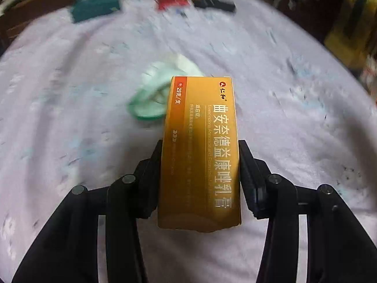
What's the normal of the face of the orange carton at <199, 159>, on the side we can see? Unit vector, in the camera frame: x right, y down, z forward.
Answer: [-0.02, -0.38, -0.92]
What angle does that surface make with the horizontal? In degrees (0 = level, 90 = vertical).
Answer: 6°
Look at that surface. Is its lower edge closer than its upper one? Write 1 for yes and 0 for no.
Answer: 1
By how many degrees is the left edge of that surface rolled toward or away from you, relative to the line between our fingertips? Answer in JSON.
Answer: {"direction": "toward", "degrees": 2}
